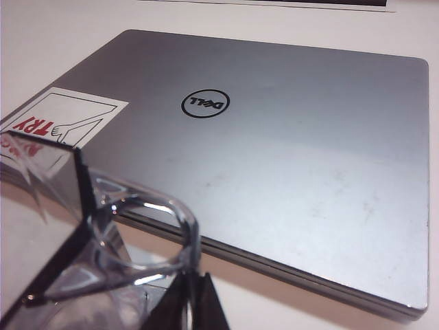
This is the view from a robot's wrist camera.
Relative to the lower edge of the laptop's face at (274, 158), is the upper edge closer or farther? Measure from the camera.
Farther.
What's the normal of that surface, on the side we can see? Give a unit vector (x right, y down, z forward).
x=-0.10, y=-0.69, z=-0.72
